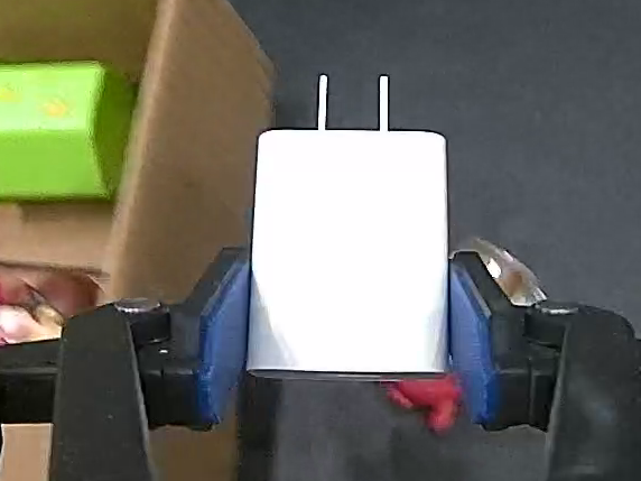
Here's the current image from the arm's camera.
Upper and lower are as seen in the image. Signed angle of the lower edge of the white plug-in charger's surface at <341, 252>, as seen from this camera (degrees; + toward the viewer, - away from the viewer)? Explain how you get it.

Normal (right, down, forward): (-0.06, -0.30, -0.95)
Result: 17

